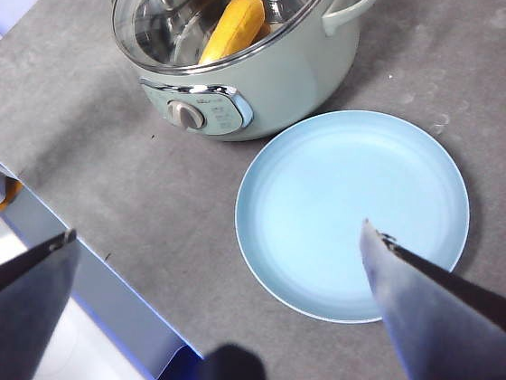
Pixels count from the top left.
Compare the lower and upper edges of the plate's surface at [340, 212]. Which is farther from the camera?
Upper.
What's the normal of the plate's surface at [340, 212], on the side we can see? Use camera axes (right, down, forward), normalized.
(-0.30, -0.41, -0.86)
